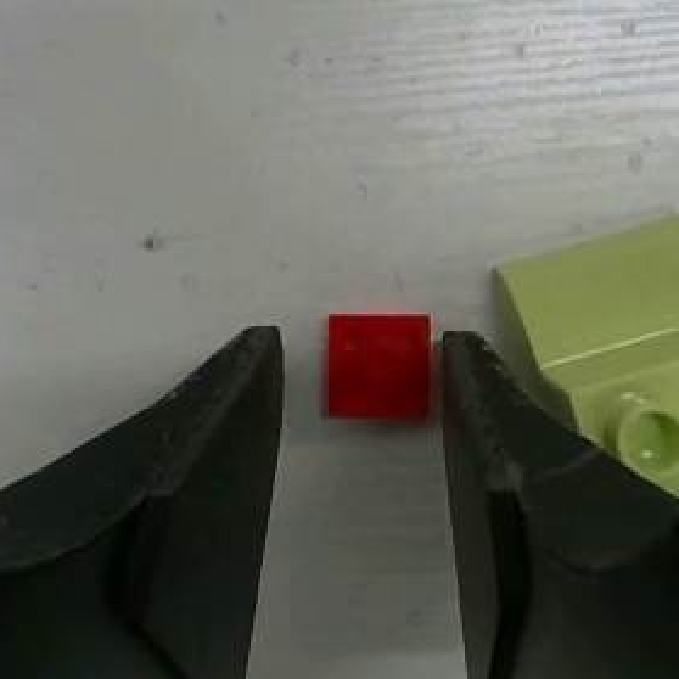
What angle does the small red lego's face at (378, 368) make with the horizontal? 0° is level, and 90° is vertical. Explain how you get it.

Normal (right, down, forward): [-0.04, 0.06, -1.00]
Up: [-0.05, 0.08, -1.00]
Result: 1 deg

